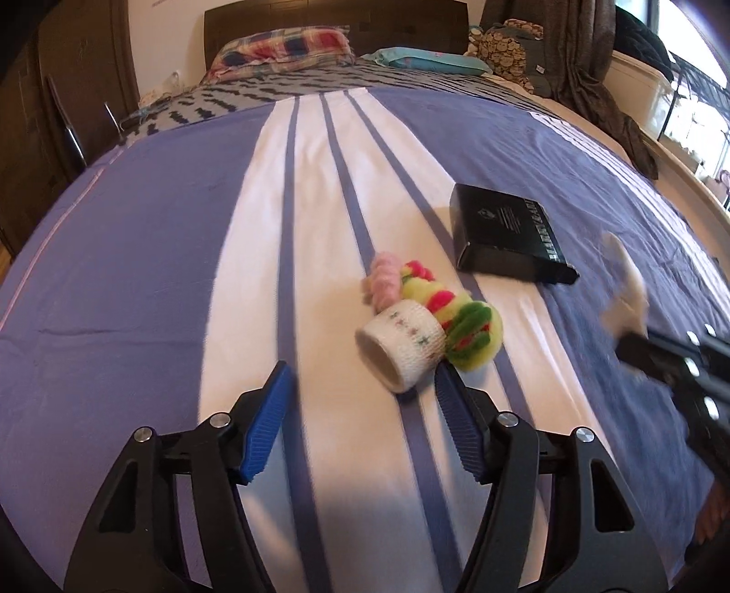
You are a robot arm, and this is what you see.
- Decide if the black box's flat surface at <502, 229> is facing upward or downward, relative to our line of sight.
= Upward
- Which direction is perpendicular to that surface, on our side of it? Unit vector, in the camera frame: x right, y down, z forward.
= [0.00, -0.60, -0.80]
